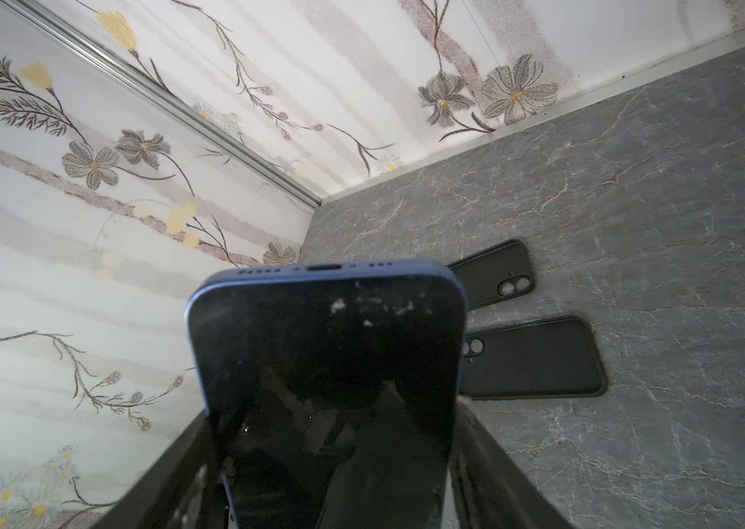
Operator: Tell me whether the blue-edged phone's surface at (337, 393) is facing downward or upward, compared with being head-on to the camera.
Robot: downward
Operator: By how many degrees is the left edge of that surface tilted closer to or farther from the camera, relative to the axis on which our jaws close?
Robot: 0 deg
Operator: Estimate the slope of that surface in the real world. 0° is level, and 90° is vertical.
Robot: 70 deg
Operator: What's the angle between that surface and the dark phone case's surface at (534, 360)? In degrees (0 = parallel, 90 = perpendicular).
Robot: 70 deg
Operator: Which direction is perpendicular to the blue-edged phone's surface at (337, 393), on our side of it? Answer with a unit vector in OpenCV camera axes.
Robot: [0.13, 0.37, -0.92]
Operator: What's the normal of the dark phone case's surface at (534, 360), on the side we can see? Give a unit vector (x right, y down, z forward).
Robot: [-0.68, -0.39, -0.62]
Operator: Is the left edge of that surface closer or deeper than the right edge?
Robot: deeper
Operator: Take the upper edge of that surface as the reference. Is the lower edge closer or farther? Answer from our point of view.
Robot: closer
